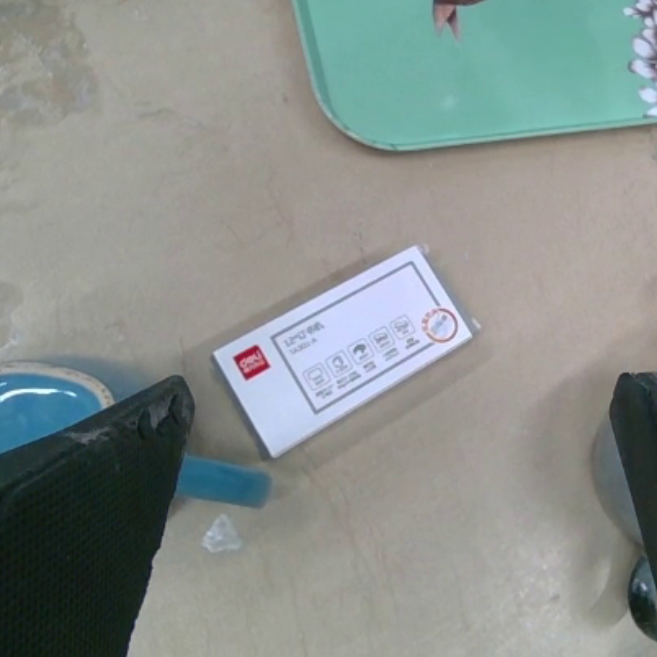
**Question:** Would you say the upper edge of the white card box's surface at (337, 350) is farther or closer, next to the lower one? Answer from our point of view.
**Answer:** farther

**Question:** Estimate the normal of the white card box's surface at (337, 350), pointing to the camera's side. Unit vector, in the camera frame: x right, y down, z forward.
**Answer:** (0.09, -0.22, -0.97)

